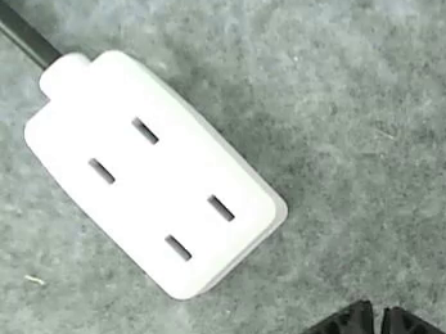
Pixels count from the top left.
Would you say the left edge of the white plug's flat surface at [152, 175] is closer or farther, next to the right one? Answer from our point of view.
farther
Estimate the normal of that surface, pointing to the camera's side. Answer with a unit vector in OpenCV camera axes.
(-0.18, -0.07, -0.98)
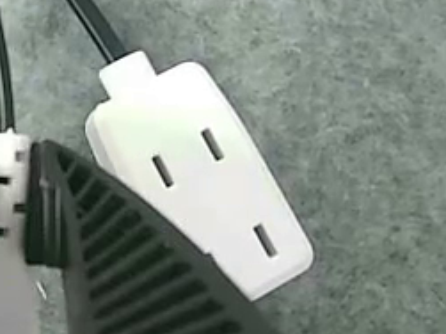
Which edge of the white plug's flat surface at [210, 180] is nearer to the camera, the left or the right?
the left edge
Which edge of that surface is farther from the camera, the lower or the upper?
the upper edge
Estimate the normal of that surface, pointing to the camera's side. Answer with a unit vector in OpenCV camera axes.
(0.26, -0.16, -0.95)
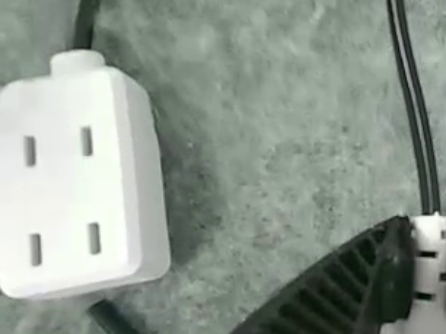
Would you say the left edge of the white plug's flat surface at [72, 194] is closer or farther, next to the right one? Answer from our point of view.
farther
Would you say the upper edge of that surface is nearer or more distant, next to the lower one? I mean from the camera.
more distant
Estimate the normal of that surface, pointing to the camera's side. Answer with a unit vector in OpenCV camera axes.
(-0.31, -0.16, -0.94)
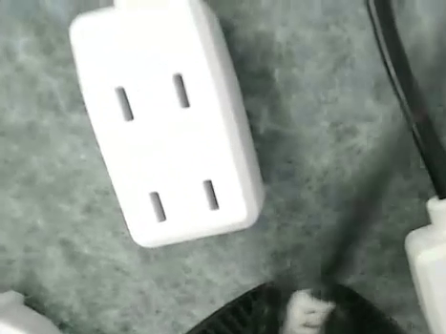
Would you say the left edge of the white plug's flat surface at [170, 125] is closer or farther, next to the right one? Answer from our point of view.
farther
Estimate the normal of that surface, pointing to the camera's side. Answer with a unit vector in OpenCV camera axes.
(-0.25, 0.15, -0.96)
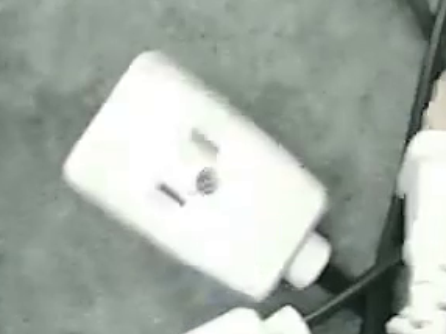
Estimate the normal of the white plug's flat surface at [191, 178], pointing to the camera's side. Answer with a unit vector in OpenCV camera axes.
(0.00, -0.13, -0.99)
